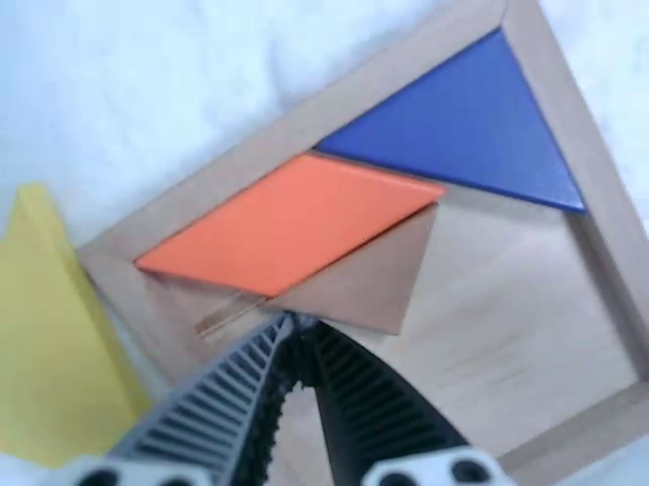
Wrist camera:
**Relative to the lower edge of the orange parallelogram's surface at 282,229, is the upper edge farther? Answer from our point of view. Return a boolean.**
False

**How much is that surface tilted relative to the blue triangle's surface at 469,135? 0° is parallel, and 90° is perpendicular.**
5 degrees

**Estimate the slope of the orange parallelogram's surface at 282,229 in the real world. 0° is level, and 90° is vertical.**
4 degrees

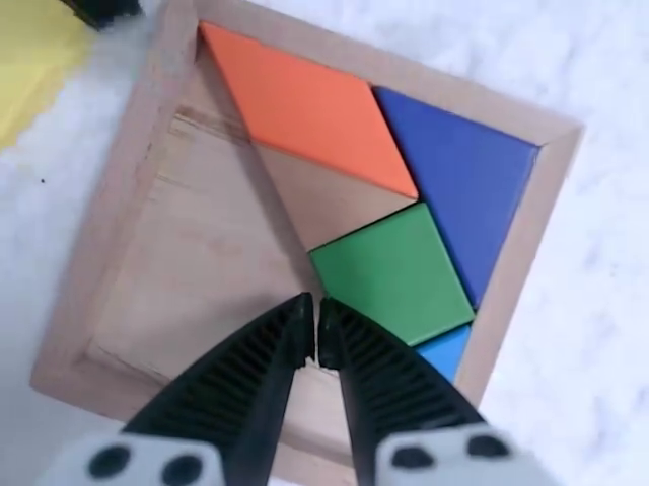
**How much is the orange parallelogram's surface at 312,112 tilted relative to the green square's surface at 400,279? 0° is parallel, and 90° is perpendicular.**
2 degrees

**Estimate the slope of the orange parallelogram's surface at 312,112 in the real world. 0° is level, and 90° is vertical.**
3 degrees

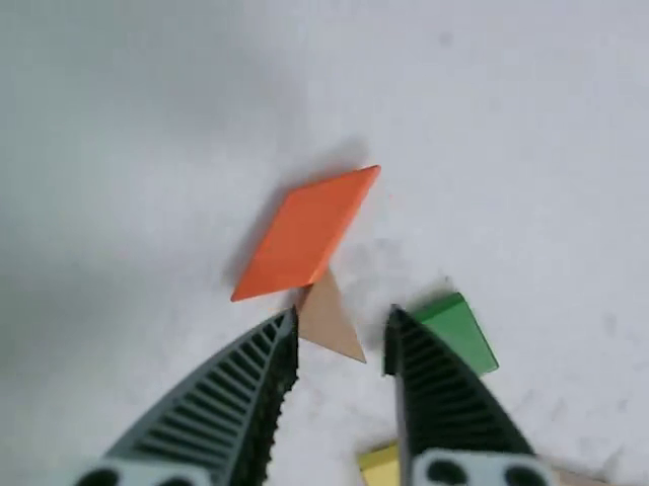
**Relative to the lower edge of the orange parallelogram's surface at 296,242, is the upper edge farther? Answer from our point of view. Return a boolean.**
True

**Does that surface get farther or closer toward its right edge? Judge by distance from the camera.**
Closer

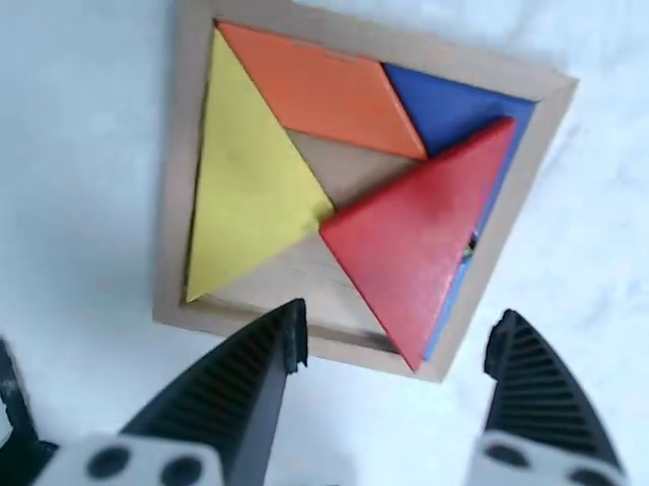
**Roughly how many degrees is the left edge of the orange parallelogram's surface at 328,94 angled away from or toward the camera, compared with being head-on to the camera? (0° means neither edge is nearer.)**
Away from the camera by 2 degrees

